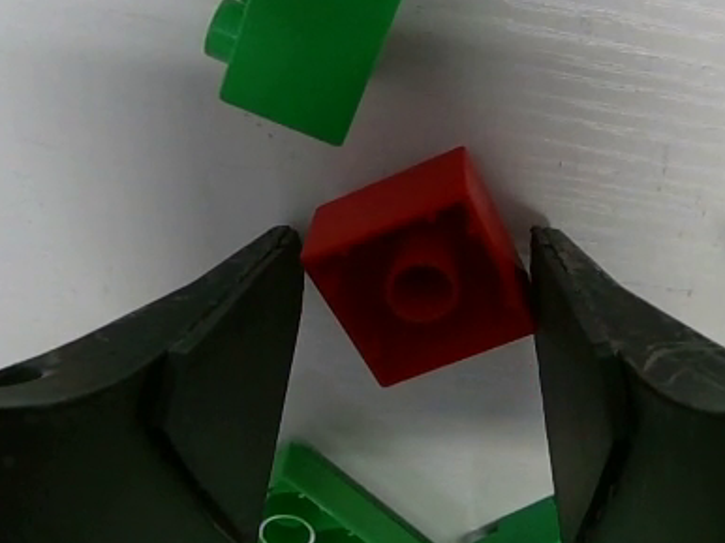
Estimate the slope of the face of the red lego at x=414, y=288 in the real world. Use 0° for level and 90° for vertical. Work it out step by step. Normal (right, down, forward): (-0.03, 0.55, -0.84)
Up: (-0.09, 0.55, -0.83)
Result: 4°
